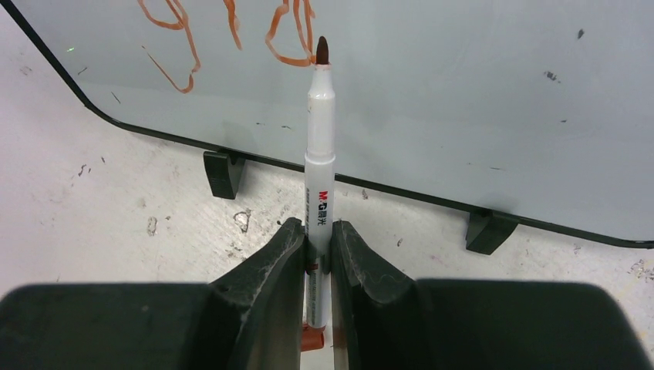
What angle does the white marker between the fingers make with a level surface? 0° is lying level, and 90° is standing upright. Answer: 34°
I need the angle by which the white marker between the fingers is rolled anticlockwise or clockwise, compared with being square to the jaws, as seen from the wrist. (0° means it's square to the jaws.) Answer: 1° clockwise
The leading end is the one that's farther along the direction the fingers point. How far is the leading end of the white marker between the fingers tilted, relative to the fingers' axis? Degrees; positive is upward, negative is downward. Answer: 71
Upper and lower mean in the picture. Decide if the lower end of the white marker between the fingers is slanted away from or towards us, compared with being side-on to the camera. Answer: away
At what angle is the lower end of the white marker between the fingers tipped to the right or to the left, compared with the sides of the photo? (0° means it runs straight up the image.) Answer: 1° left
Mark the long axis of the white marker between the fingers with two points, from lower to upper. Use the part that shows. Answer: (317,328) and (322,36)
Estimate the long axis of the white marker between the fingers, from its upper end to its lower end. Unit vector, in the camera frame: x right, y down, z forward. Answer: x=-0.02, y=0.86, z=0.51
